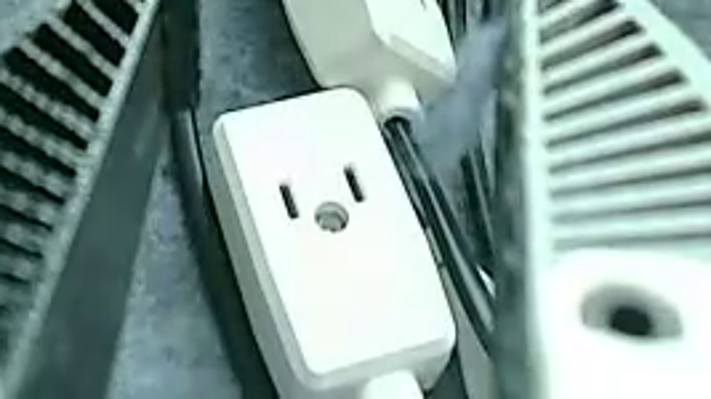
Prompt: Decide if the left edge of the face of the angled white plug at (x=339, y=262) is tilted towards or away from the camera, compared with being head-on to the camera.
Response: Towards.

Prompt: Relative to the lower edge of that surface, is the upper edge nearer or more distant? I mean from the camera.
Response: More distant.

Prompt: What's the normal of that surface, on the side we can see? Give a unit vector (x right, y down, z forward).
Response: (0.17, -0.53, -0.83)

